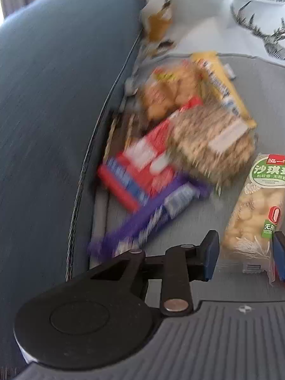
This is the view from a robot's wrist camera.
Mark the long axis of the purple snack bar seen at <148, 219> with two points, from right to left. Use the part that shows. <203, 176> and <96, 263>
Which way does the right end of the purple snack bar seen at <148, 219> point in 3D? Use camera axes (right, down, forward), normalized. [0.80, -0.57, 0.20]
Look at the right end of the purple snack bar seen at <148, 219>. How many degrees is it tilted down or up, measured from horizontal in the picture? up by 39°
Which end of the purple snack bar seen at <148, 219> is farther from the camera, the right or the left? the right end
